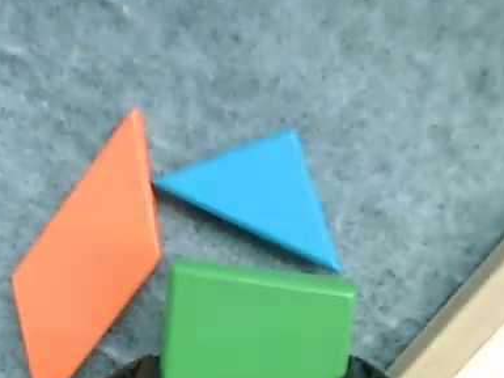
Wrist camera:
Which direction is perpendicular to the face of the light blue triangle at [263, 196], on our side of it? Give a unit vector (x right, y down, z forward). x=-0.02, y=0.02, z=-1.00
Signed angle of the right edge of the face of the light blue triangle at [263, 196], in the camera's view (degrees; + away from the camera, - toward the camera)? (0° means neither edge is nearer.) 0
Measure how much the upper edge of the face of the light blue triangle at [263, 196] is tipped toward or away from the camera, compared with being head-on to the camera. 2 deg toward the camera.
